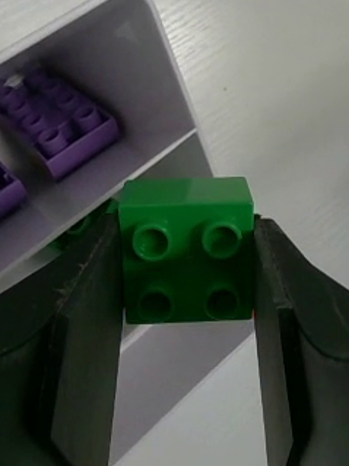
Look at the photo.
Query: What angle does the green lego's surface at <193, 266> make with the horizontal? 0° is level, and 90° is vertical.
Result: 27 degrees
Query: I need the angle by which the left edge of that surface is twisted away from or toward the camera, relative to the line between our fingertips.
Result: toward by 3 degrees
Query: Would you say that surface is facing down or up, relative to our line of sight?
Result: down
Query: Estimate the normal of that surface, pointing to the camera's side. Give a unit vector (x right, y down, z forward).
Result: (-0.02, 0.36, -0.93)
